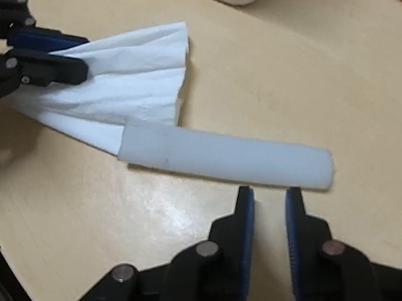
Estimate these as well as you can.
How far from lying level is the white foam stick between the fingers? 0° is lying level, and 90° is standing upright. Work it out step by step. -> Ends: left (120, 140); right (333, 171)
Axis, right to left (right, down, forward): [-0.98, -0.15, 0.11]
Up: [-0.08, -0.38, -0.92]
Result: 2 deg
